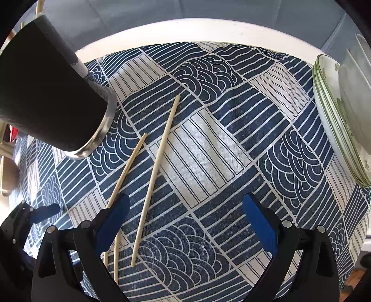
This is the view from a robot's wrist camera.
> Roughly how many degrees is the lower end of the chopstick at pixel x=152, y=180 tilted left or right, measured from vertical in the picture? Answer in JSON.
{"direction": "left", "degrees": 15}
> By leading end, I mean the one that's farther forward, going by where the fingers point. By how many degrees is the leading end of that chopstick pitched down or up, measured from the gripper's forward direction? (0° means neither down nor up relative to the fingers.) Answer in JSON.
{"direction": "up", "degrees": 62}
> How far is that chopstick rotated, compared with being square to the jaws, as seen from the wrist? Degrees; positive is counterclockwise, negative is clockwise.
-16
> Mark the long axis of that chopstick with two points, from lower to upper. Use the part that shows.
x=132, y=267 and x=178, y=94
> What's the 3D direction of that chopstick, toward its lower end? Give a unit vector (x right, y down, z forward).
[-0.24, 0.94, -0.24]
